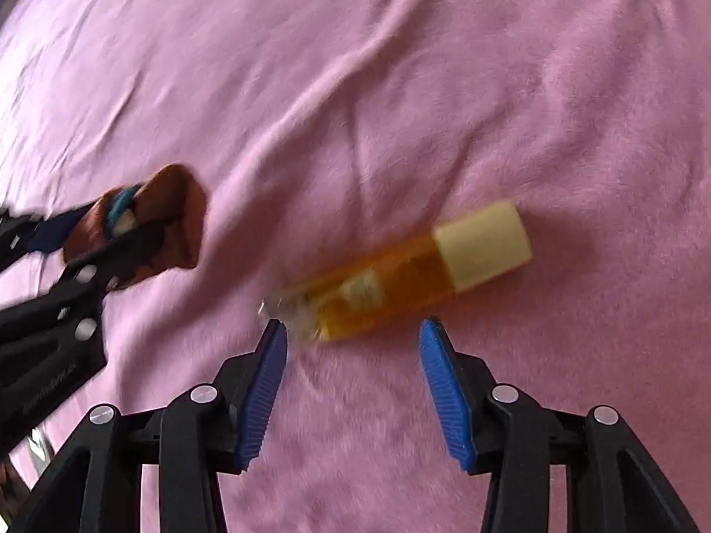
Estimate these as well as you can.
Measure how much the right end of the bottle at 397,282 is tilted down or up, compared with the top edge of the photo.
22° up.
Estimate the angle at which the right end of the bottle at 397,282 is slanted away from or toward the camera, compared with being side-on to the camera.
10° toward.
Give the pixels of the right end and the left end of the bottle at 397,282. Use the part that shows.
525,228 and 267,331
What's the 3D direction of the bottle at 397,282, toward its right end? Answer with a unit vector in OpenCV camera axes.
x=0.90, y=-0.37, z=-0.23
